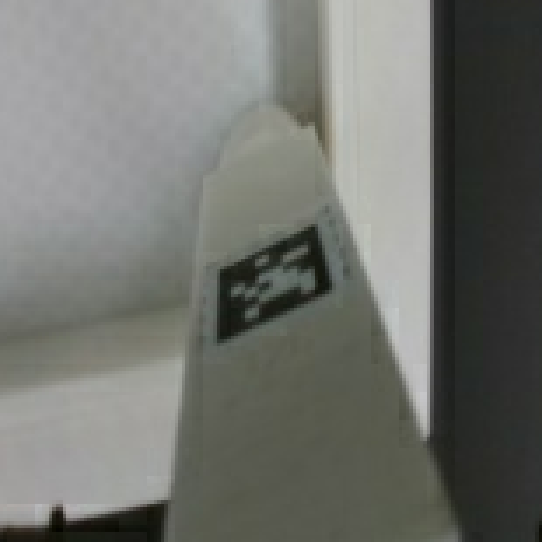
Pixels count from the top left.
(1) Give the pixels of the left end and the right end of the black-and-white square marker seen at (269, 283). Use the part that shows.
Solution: (213, 309) and (325, 256)
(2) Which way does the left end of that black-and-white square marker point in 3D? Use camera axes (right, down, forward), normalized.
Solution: [-0.96, 0.26, -0.06]
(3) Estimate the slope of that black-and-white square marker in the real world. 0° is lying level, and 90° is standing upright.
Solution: 4 degrees.
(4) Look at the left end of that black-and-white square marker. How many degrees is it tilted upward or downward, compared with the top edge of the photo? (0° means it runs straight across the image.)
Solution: 25 degrees down.
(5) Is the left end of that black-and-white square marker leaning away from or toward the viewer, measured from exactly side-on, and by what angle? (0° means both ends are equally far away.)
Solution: 3 degrees toward.
